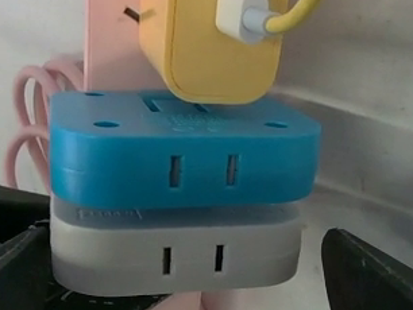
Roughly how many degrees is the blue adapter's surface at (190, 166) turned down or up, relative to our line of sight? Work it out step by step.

Normal (right, down, forward): x=0.24, y=0.27, z=-0.93
Result: Down by 17°

